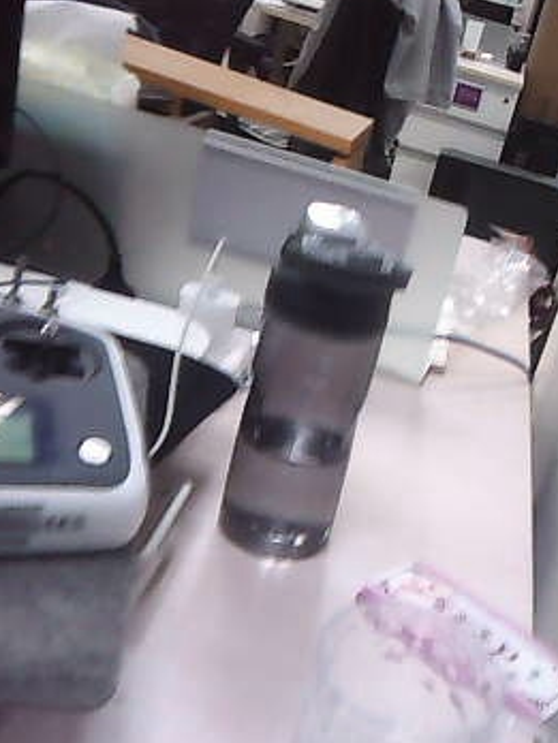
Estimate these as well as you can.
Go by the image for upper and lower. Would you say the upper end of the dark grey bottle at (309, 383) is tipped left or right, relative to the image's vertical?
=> right
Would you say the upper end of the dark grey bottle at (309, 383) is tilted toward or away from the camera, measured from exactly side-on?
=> toward
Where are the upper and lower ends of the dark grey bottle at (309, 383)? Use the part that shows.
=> (354, 210) and (265, 554)
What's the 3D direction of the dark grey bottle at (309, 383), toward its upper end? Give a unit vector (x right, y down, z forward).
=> (0.21, -0.88, -0.42)
